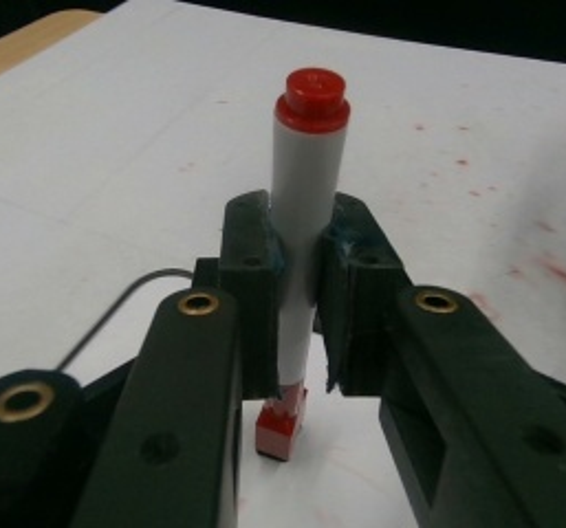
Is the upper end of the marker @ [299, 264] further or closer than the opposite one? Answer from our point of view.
Closer.

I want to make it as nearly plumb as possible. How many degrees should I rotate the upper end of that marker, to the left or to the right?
Turn it 1 degree left.

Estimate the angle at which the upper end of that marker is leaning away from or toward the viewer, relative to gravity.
13 degrees away.

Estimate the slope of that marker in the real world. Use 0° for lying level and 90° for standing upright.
77 degrees.

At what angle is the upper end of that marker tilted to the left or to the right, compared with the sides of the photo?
4 degrees right.

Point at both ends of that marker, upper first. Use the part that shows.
[314, 68] and [284, 459]

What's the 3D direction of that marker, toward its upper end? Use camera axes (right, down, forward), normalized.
(0.04, -0.83, -0.56)

